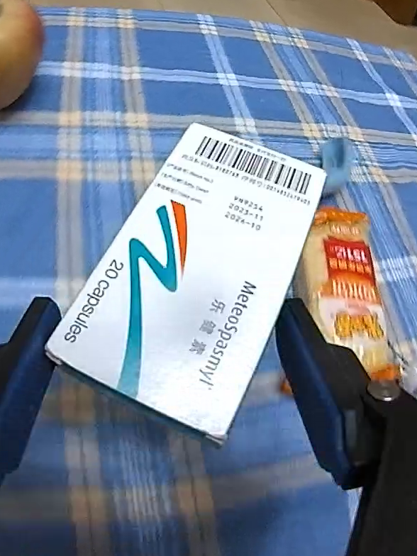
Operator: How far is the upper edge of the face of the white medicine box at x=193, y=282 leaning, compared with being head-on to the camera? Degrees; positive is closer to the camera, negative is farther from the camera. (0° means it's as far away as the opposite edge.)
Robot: -26
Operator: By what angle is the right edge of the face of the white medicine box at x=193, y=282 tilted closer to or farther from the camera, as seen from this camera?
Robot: 5° farther
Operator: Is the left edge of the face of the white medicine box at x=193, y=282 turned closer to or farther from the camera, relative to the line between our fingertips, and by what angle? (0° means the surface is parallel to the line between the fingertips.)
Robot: 2° closer
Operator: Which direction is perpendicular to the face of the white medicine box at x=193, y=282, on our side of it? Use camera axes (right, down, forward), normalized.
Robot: x=0.11, y=-0.44, z=-0.89
